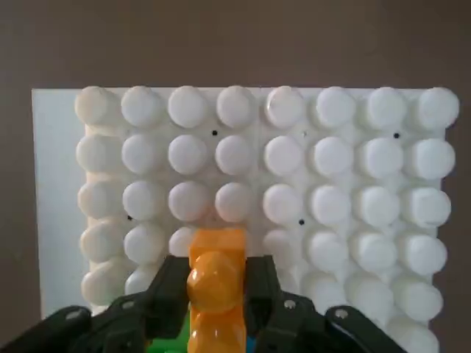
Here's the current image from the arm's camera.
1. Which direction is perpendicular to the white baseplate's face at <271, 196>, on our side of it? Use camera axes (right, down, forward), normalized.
(-0.07, 0.09, -0.99)
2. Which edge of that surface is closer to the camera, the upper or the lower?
The upper edge
